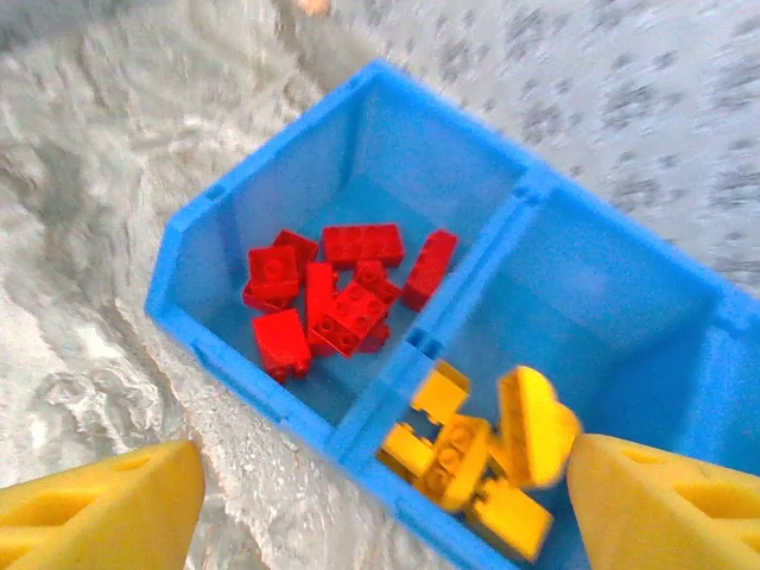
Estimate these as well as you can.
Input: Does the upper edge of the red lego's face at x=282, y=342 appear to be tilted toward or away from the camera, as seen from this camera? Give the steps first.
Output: Normal (right, down, forward): [0.17, -0.45, -0.87]
Result: away from the camera
